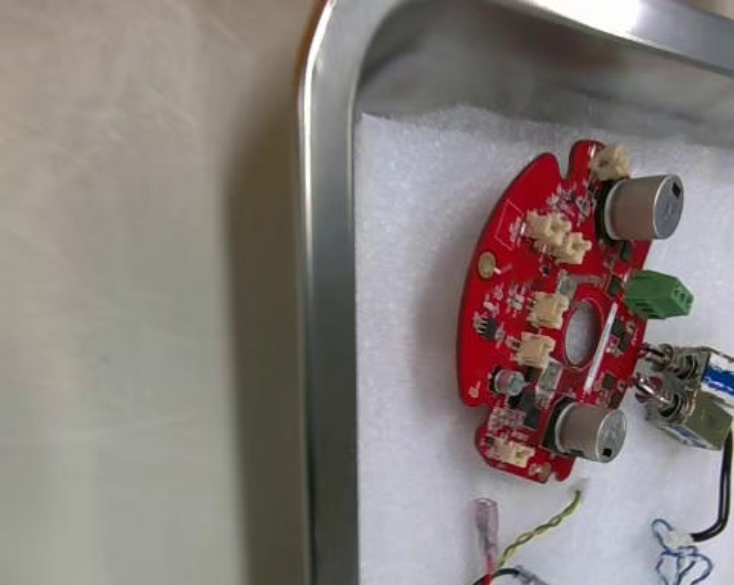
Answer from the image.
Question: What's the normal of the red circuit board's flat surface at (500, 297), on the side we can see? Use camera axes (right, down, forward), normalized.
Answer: [0.55, -0.02, -0.84]

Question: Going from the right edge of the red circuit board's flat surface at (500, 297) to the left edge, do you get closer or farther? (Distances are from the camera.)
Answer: closer

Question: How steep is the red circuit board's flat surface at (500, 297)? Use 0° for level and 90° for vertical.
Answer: 2°

